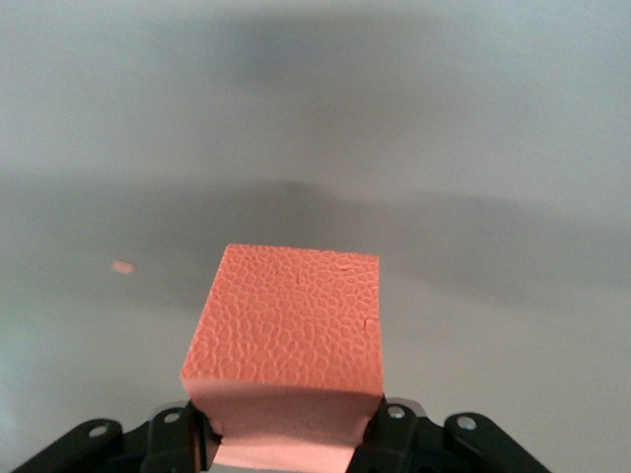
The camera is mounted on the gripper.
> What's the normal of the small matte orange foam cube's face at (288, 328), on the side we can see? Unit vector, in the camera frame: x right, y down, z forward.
(0.02, -0.76, -0.65)
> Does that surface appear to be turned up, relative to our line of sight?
Yep
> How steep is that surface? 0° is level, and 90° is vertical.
80 degrees
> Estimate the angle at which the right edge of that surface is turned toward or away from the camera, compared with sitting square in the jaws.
Away from the camera by 2 degrees
